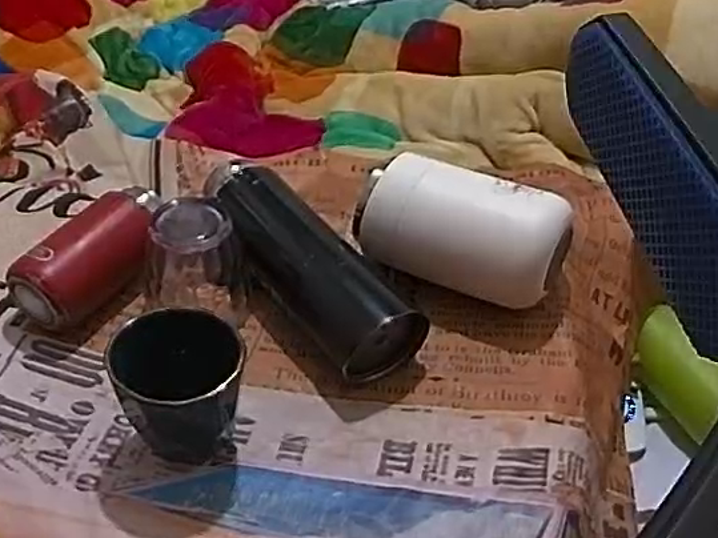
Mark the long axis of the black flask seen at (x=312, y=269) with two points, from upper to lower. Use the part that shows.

(x=226, y=165) and (x=400, y=370)

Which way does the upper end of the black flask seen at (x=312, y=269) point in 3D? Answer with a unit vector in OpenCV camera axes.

(-0.54, -0.62, 0.56)

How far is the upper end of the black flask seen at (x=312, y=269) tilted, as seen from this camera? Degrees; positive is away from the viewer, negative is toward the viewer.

37

